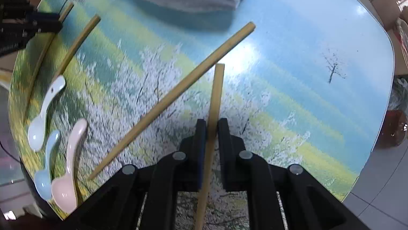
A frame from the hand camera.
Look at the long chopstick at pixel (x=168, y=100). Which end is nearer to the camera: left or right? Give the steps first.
Ends: left (x=88, y=178); right (x=253, y=23)
Axis, right to left (right, down, forward): (-0.74, 0.67, 0.13)
Result: Right.
